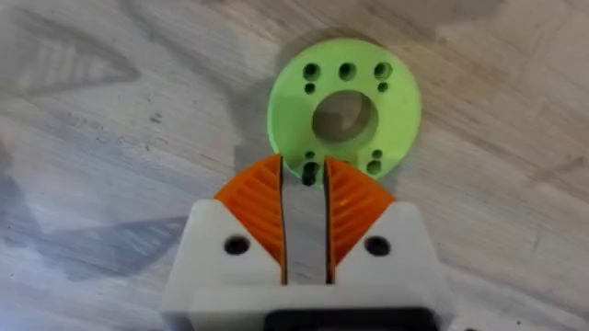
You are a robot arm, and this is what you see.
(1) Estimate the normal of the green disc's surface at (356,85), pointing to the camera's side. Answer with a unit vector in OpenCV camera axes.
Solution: [0.03, 0.42, -0.91]
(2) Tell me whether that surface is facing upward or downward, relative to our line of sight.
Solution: Down
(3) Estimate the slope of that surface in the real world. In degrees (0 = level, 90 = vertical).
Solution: 1 deg
